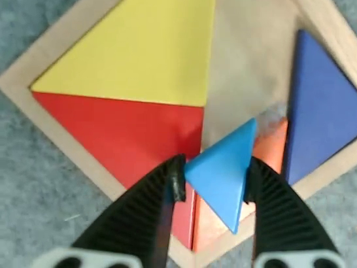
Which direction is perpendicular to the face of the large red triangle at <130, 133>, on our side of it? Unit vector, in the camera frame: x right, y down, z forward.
(-0.12, 0.34, -0.93)
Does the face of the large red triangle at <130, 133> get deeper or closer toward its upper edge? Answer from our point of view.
closer
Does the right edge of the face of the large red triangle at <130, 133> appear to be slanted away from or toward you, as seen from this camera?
toward me
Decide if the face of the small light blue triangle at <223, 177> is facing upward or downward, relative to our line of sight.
downward
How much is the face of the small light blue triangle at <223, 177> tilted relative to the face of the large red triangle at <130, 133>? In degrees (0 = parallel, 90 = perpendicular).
13 degrees
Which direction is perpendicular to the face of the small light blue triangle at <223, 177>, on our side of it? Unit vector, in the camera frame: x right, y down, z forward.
(-0.14, 0.12, -0.98)
